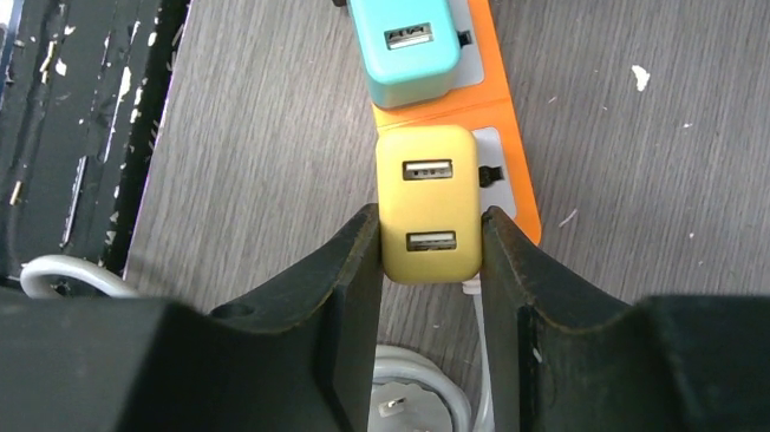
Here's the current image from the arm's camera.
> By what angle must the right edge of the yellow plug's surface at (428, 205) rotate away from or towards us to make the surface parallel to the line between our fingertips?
turn it 1° towards us
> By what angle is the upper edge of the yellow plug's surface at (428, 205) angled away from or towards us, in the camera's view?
9° towards
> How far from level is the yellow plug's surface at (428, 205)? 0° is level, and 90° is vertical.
4°
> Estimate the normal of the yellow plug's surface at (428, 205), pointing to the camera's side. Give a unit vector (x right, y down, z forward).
(-0.09, 0.17, -0.98)
